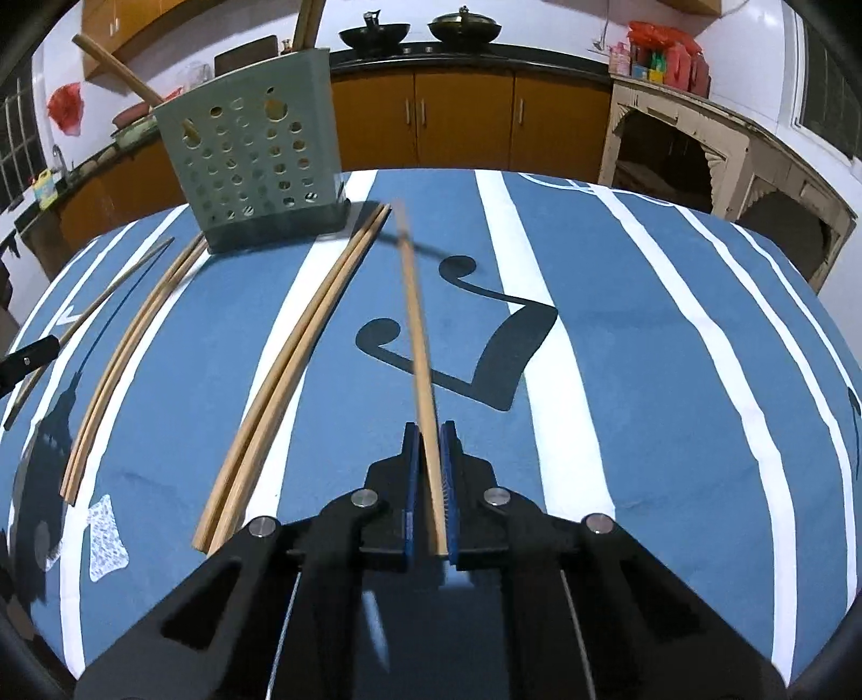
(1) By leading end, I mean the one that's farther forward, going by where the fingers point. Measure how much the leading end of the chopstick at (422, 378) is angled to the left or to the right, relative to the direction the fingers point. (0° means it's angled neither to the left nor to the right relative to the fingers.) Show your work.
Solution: Ends: upper (401, 200); lower (445, 555)
Axis, lower to upper (right, down, forward): [-0.11, -0.75, 0.66]
Fingers: [0.00, -0.26, 0.97]
Result: 8 degrees left
